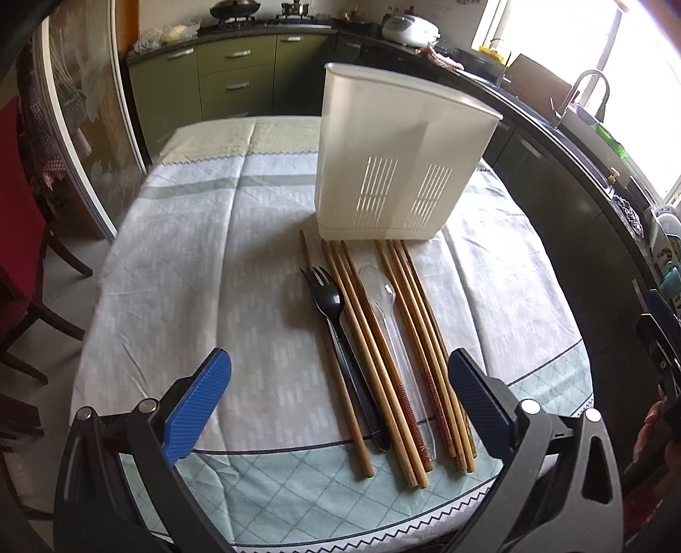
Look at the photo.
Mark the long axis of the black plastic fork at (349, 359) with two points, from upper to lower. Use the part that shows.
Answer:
(314, 266) and (384, 451)
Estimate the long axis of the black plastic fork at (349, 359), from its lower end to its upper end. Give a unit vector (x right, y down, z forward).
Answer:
x=-0.34, y=-0.87, z=0.36
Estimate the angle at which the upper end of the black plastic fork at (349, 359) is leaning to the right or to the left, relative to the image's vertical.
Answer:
to the left by 21 degrees
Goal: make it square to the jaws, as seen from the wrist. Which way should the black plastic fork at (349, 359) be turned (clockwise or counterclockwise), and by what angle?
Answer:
turn it clockwise by 25 degrees
